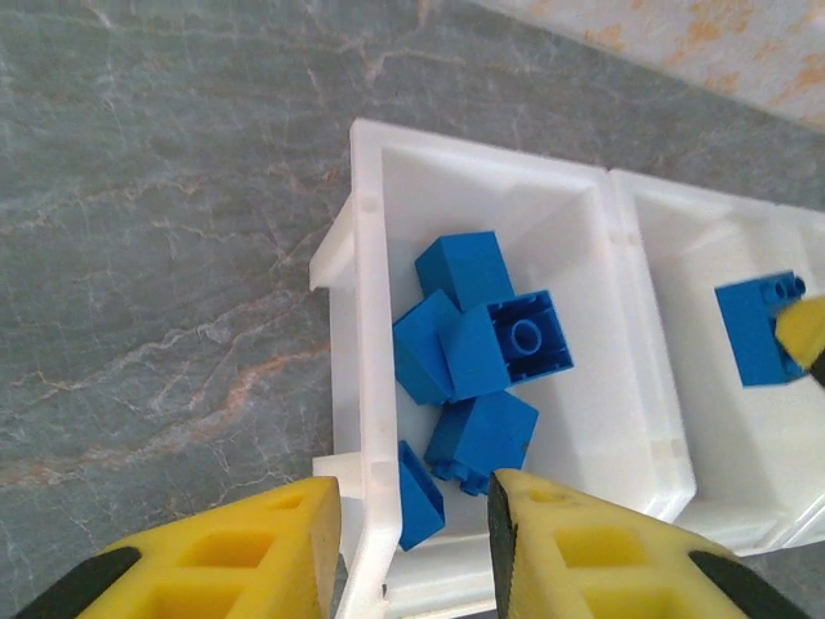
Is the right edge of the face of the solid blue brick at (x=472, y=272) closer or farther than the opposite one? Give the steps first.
Normal (right, down, forward): (0.36, -0.32, -0.88)
Result: Farther.
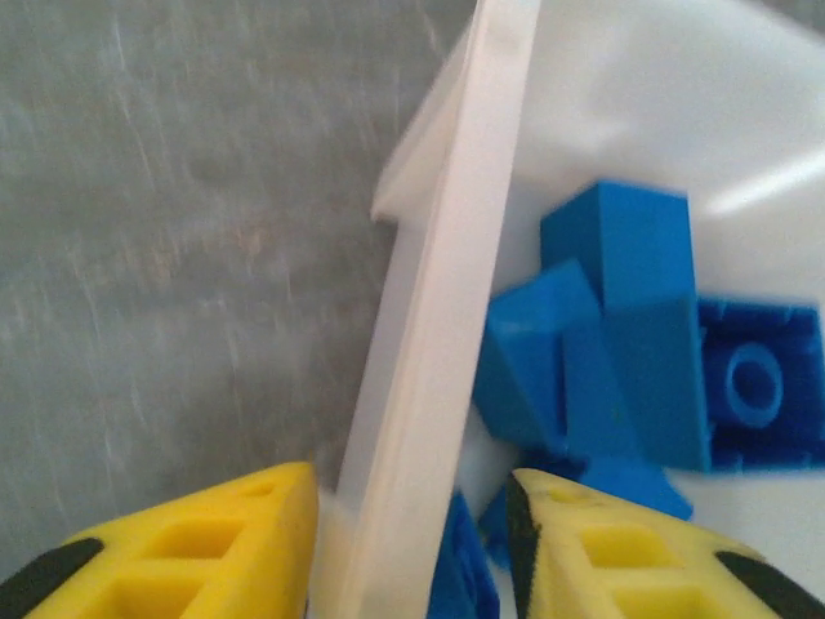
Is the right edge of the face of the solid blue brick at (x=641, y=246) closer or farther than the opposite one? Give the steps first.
Normal (right, down, forward): (0.29, -0.19, -0.94)
Result: Farther.
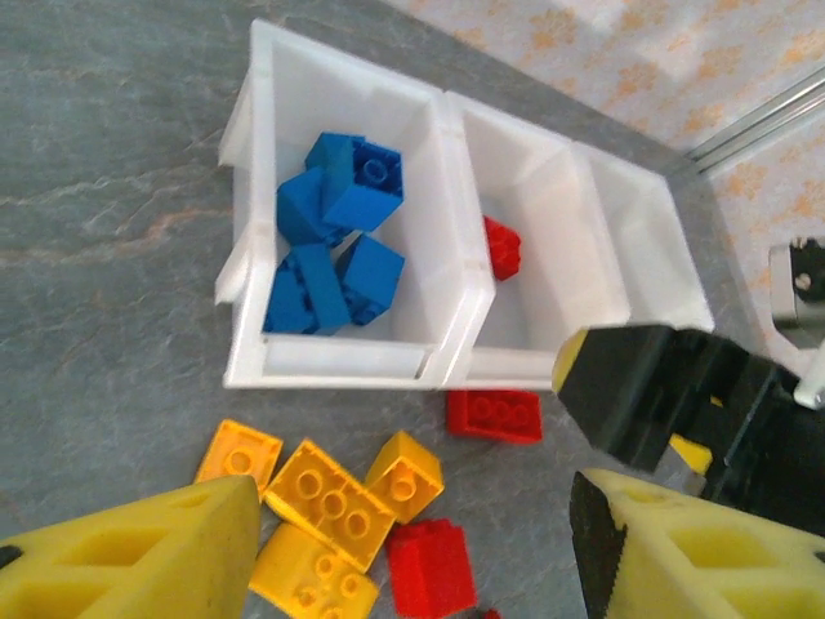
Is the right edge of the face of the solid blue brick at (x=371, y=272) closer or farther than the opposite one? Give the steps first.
Normal (right, down, forward): (0.51, -0.35, -0.78)
Result: Farther.
